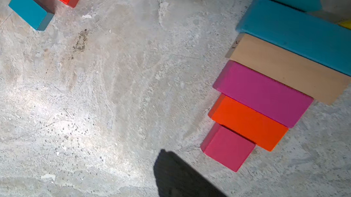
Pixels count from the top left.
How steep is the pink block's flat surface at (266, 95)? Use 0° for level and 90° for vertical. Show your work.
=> Normal (right, down, forward): (0.15, 0.22, -0.97)
Up: (0.14, 0.18, -0.97)
Result: 2 degrees
